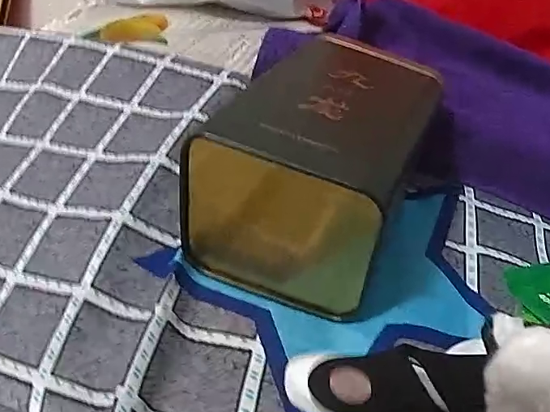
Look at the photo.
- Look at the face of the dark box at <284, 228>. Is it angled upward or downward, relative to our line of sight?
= down
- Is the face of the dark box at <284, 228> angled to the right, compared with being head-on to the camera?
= no
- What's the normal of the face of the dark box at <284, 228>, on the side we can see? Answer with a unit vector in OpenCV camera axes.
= x=-0.42, y=0.55, z=-0.72
